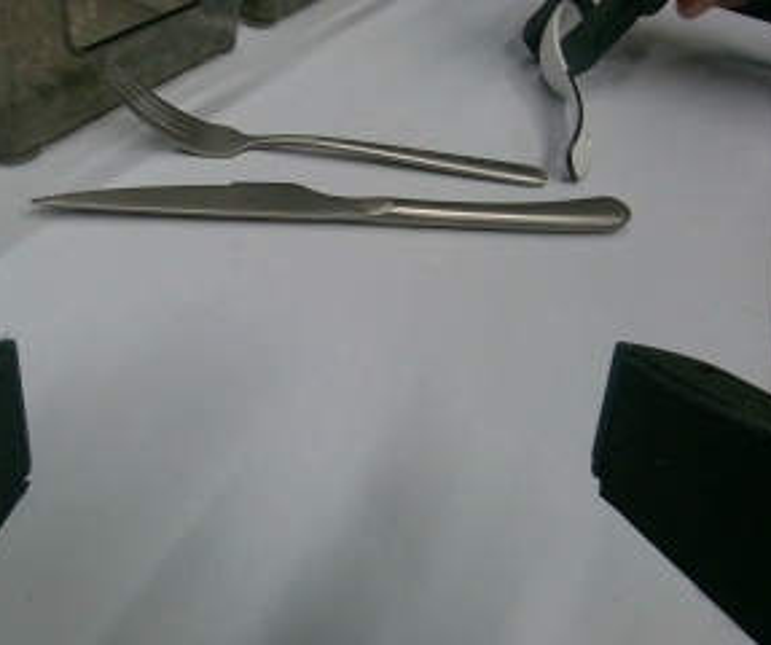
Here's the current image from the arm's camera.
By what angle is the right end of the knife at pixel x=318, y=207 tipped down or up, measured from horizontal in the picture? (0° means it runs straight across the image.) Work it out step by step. Ends: right x=628, y=222; left x=33, y=195
Result: Down by 3°
